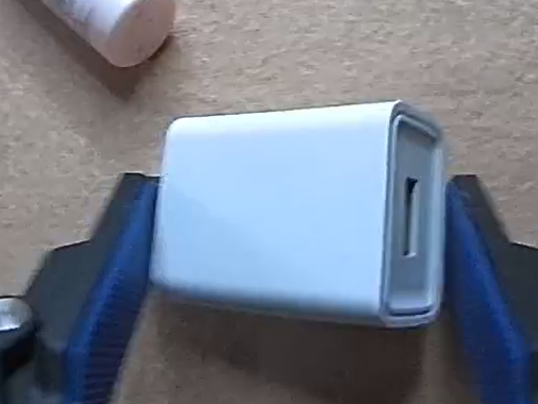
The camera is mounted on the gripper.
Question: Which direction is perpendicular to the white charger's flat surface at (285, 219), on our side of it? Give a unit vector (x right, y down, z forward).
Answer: x=-0.47, y=-0.11, z=-0.88

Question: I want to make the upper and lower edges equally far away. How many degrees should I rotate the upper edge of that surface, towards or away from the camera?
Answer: Turn it 6° towards the camera

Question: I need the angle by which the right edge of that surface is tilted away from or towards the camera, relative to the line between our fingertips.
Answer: 26° towards the camera

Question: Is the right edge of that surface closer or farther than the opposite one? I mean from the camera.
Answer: Closer

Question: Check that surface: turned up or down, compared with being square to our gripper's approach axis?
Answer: Up

